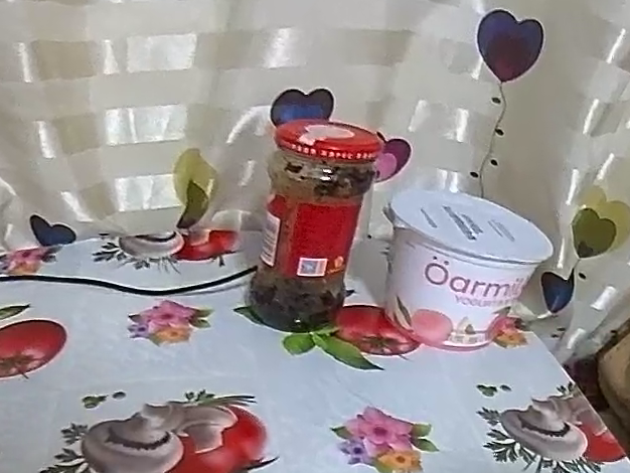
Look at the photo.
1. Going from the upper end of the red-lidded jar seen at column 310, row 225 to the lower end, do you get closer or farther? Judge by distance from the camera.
farther
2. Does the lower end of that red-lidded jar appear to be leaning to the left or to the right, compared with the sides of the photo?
to the left
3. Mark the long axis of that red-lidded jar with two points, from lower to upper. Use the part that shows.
column 291, row 330 and column 334, row 121
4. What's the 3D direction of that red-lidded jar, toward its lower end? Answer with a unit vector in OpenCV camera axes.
[-0.16, 0.90, 0.40]
